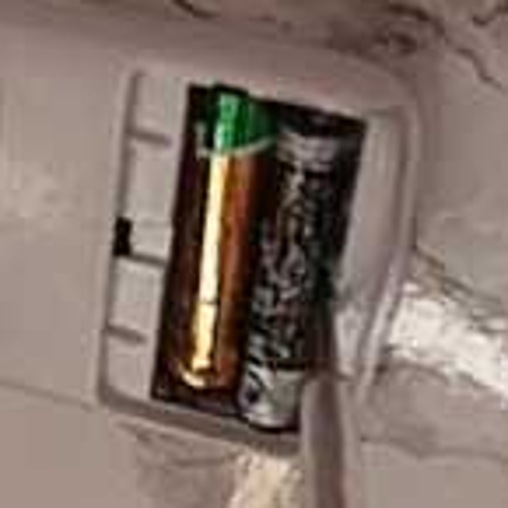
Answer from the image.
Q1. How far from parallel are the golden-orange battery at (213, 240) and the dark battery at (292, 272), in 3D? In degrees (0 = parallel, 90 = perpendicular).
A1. 5°

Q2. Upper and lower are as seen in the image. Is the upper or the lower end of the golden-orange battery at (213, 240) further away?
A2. the lower end

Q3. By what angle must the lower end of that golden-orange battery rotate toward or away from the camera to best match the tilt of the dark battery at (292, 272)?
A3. turn it toward the camera by 5°

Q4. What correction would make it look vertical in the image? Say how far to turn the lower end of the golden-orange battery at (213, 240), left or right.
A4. turn it right by 7°

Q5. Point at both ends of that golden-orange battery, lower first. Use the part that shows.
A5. (194, 390) and (232, 90)

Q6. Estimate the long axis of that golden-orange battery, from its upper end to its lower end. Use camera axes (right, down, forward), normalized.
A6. [-0.13, 0.87, 0.48]

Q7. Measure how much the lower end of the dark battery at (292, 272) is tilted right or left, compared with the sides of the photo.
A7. left by 11°

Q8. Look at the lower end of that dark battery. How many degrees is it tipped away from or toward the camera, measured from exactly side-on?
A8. away from the camera by 25°

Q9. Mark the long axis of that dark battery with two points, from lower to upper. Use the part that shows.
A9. (261, 428) and (323, 116)

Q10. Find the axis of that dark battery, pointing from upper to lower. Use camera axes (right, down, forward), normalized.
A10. [-0.17, 0.90, 0.40]

